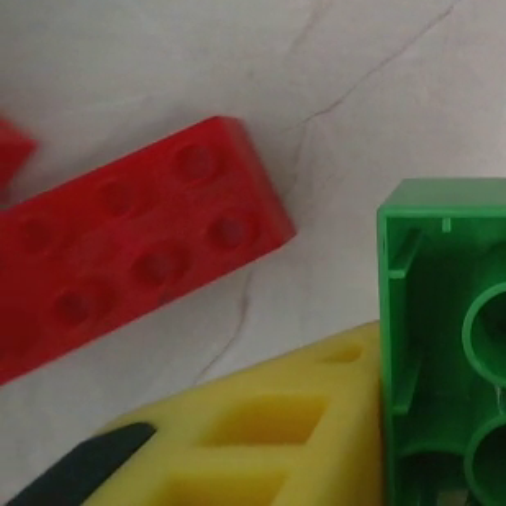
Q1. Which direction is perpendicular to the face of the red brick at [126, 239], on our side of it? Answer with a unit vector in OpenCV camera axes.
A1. x=-0.18, y=0.18, z=-0.97

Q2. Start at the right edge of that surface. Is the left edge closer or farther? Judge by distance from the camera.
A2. Farther.

